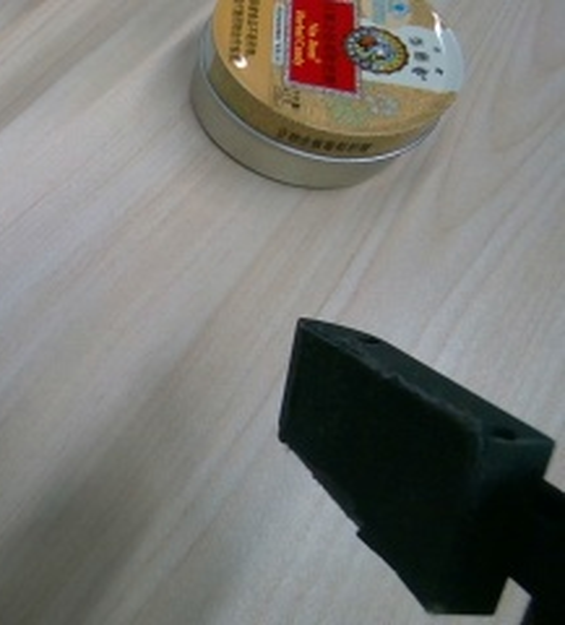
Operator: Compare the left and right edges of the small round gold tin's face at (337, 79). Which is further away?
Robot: right
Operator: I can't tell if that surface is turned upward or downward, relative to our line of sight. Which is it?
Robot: up
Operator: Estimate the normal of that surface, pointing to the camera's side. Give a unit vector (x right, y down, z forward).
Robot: [0.41, -0.39, -0.82]
